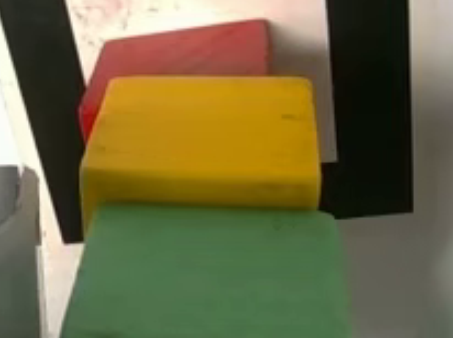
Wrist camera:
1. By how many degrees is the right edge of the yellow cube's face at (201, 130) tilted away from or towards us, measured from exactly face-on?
towards us by 3°
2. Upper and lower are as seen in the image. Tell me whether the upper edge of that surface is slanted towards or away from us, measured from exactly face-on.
away from us
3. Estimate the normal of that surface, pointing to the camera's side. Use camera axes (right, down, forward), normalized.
(0.00, -0.86, -0.50)
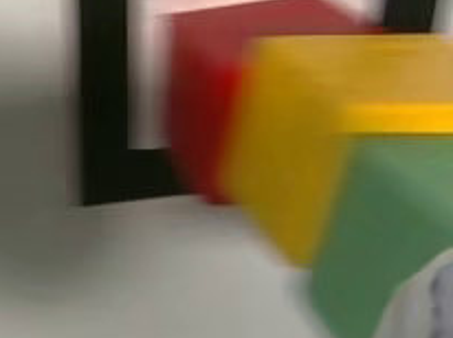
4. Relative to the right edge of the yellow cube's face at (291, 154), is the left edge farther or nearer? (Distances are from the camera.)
farther
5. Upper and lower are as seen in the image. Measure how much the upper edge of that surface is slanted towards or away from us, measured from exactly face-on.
towards us by 6°
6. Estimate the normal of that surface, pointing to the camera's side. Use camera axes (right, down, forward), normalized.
(-0.91, 0.05, -0.41)
